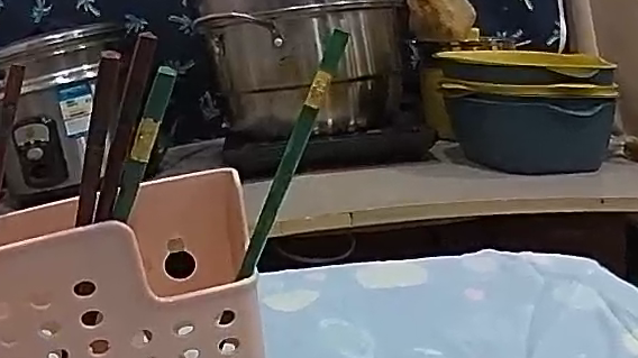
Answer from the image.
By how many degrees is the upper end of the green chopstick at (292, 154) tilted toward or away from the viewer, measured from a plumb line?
away by 7°
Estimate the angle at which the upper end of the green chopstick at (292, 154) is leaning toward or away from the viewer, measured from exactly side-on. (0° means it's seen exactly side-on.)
toward by 3°
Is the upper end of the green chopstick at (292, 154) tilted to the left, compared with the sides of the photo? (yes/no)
no
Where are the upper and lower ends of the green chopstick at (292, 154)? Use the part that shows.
(343, 29) and (241, 281)
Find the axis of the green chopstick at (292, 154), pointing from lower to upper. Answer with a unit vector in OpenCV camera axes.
(0.38, -0.92, -0.07)
